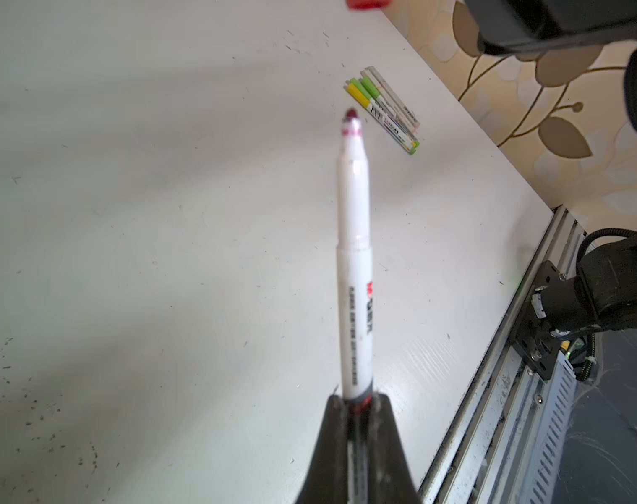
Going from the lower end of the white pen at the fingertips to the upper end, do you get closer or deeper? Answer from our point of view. closer
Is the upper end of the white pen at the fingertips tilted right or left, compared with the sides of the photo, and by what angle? left by 1 deg
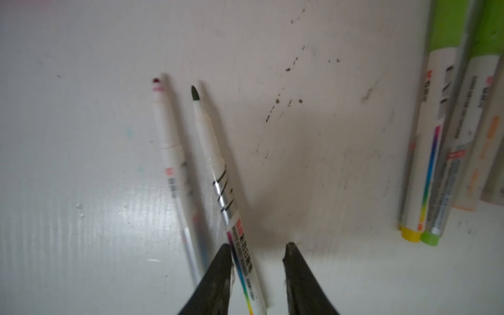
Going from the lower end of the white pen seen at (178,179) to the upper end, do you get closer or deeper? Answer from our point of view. closer
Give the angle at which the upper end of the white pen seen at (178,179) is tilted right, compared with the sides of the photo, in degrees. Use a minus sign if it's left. -14
